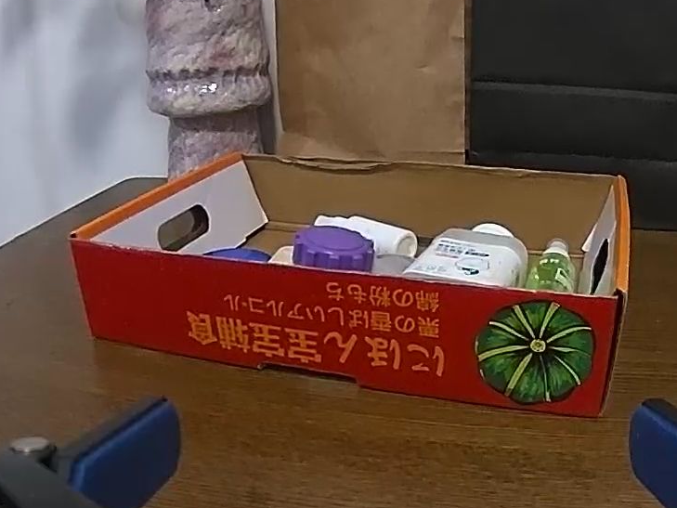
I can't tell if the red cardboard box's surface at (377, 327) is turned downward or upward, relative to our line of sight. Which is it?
Down
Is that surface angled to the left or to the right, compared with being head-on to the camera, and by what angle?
Left by 21°
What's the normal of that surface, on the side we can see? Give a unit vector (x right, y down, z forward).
x=-0.36, y=0.40, z=-0.84
